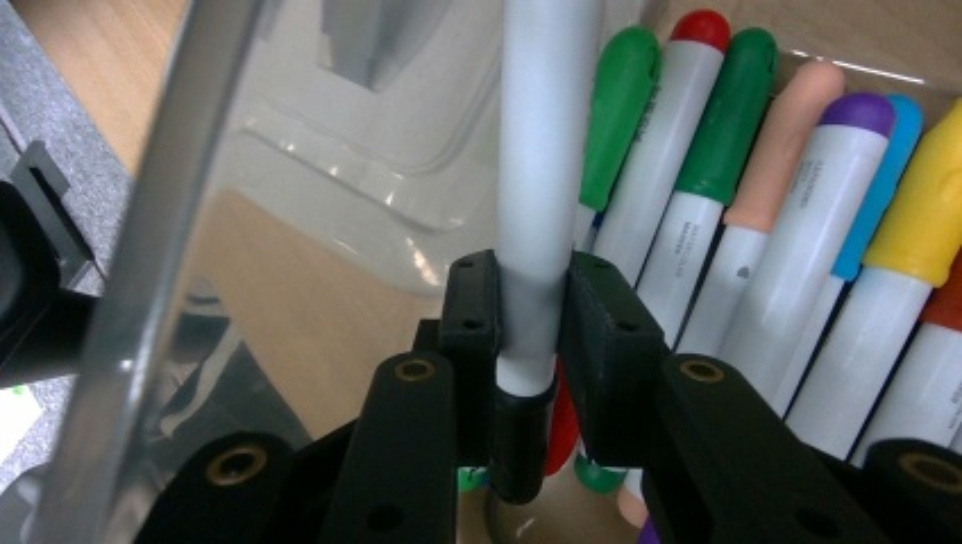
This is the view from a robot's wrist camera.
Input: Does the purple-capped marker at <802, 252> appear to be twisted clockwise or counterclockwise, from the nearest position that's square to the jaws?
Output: CW
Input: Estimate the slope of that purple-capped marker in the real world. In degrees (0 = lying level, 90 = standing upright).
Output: 7 degrees
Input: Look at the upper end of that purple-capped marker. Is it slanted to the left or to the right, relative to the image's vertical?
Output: Right
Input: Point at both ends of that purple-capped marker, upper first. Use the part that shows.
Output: <872, 95> and <740, 389>
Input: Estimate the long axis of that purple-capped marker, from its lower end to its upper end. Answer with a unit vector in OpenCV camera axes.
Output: [0.25, -0.93, -0.26]
